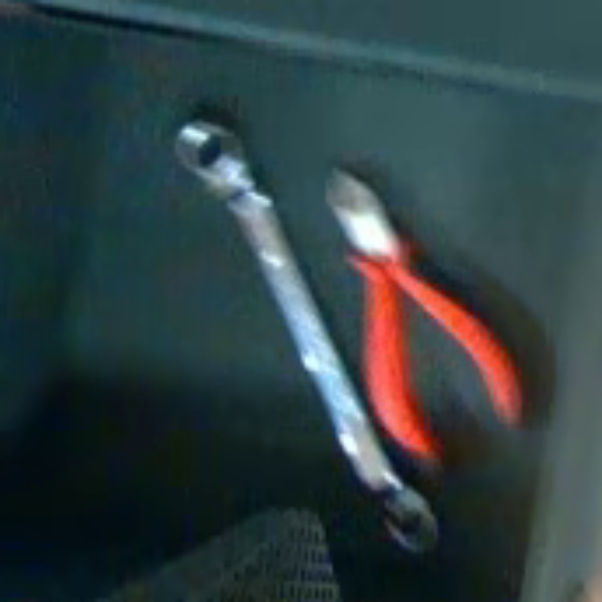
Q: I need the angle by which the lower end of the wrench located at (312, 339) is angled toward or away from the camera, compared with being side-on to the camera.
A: 0°.
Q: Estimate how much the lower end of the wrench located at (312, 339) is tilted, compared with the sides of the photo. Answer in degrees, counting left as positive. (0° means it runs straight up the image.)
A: -26
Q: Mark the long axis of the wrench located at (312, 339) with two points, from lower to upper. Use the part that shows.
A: (418, 556) and (205, 117)
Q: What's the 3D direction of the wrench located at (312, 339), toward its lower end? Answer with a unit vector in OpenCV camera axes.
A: [0.42, 0.91, -0.02]
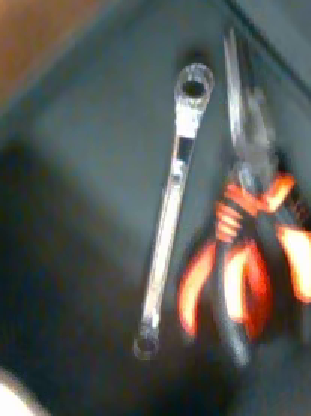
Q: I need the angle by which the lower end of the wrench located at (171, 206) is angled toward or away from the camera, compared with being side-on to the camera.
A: Away by 24°.
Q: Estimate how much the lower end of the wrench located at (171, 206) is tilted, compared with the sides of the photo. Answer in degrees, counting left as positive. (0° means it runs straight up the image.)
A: 11
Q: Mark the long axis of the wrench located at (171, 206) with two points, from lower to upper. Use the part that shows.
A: (141, 359) and (199, 63)
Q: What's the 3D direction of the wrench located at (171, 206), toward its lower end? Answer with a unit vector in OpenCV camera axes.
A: [-0.16, 0.91, 0.38]
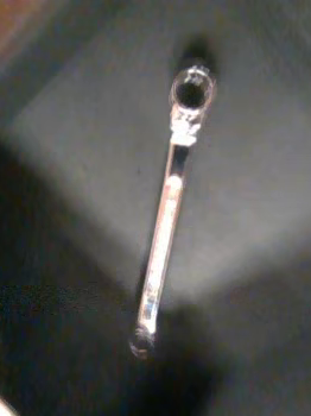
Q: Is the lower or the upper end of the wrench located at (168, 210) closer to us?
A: Upper.
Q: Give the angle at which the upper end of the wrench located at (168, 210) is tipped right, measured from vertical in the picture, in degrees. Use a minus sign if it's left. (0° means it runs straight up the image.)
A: 11
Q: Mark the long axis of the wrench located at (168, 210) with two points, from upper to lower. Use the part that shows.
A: (197, 62) and (139, 358)
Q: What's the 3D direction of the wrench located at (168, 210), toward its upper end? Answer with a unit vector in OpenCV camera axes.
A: [0.15, -0.86, -0.48]
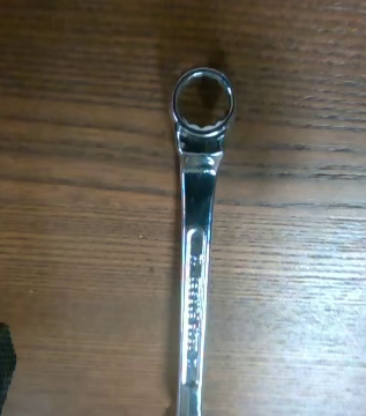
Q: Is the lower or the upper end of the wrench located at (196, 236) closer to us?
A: Upper.
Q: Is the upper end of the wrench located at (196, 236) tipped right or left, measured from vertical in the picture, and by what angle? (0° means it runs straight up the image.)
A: Right by 3°.
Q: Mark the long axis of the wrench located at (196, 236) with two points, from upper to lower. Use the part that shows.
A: (203, 67) and (188, 415)
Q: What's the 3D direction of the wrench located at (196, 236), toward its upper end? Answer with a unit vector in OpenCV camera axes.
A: [0.02, -0.91, -0.42]
